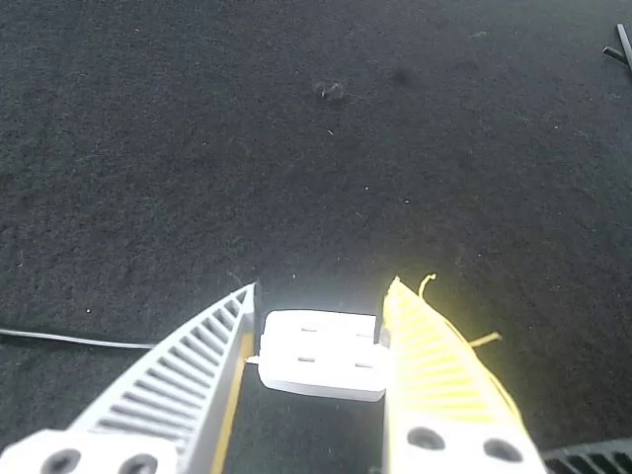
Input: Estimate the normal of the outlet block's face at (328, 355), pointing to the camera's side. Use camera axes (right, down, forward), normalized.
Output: (0.02, -0.53, -0.84)
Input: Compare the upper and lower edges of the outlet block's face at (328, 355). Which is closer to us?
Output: the lower edge
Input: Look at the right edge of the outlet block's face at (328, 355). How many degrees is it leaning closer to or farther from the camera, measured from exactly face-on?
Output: farther from the camera by 3 degrees
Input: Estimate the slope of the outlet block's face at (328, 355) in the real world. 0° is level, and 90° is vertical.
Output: 5 degrees
